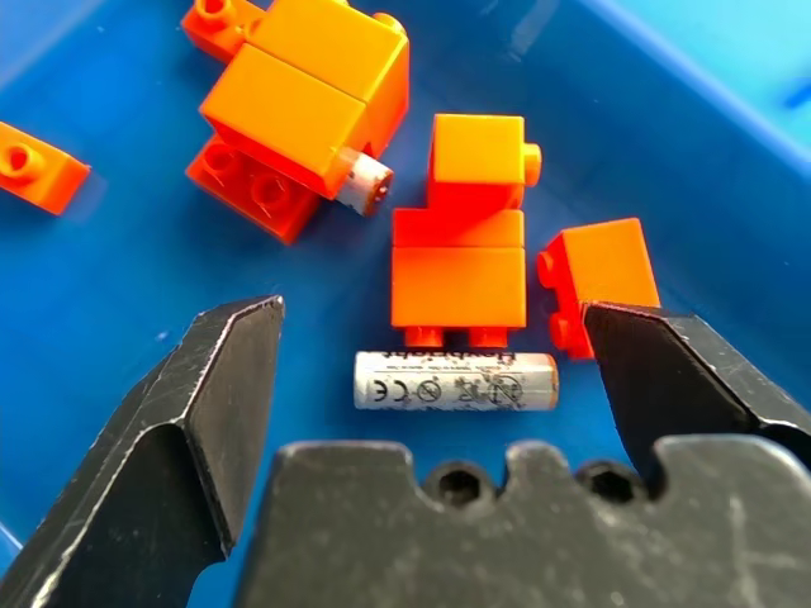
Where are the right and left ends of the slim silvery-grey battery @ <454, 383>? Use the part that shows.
<558, 383> and <353, 383>
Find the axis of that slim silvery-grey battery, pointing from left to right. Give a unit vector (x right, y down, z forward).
x=1.00, y=0.00, z=-0.01
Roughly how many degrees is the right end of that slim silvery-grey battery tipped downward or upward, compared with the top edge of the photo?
0 degrees
